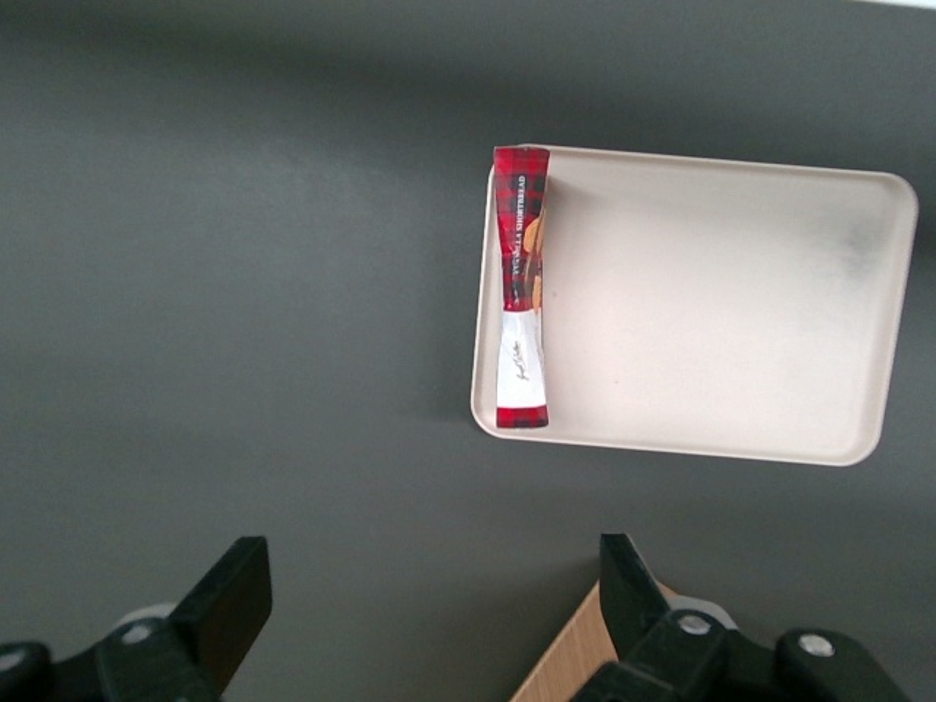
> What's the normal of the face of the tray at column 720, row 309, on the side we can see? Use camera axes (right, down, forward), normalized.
x=-0.05, y=0.09, z=-0.99
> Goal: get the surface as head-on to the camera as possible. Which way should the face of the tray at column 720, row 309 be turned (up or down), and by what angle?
Turn it up by 2 degrees.
